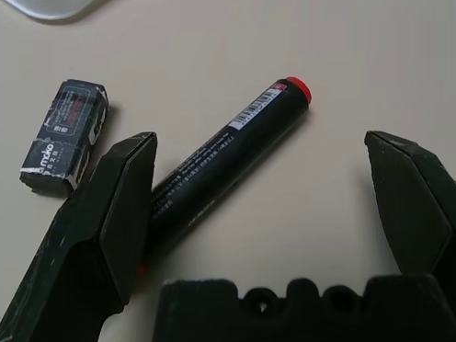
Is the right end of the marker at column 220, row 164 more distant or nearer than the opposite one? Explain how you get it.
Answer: Ends: right column 302, row 82; left column 132, row 250
Axis, left to right (right, down, forward): x=0.68, y=-0.68, z=0.26
Result: More distant.
